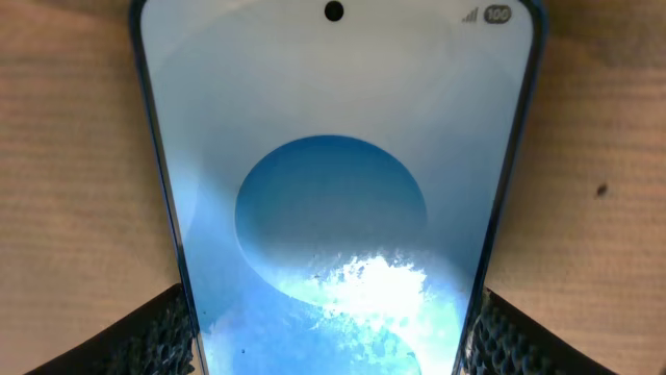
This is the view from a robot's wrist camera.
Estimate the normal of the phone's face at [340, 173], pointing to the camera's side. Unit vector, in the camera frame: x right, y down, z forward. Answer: [-0.03, 0.36, -0.93]
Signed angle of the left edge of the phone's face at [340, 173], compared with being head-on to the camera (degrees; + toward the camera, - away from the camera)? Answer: 0
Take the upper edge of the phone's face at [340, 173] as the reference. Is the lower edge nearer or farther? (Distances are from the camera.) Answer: farther
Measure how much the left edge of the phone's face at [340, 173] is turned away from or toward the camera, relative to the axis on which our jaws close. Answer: 1° away from the camera
